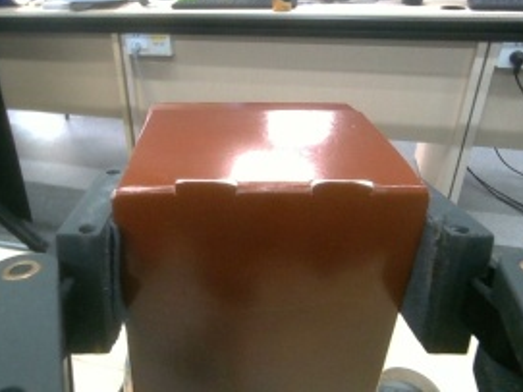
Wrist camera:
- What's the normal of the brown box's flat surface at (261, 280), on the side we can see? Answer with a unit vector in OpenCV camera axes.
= (0.12, 0.46, -0.88)
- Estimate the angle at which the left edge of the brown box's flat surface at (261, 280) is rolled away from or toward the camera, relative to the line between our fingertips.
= 1 degree toward the camera.
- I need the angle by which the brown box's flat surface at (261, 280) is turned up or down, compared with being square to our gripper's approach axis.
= 5 degrees down.
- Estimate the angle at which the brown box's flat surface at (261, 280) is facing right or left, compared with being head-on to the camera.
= 8 degrees right.
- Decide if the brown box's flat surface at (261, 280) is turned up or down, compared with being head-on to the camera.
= Down.
